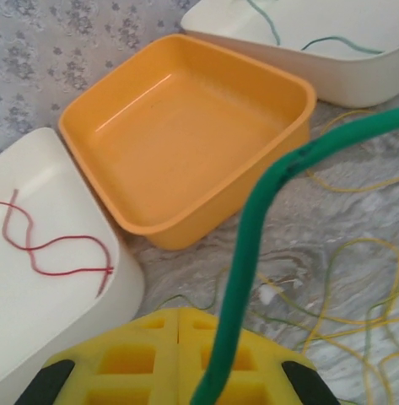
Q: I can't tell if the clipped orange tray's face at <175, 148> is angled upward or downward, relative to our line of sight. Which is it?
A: Upward
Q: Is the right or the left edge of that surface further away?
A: The left edge
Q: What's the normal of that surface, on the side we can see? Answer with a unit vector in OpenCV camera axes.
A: x=-0.32, y=-0.57, z=-0.76
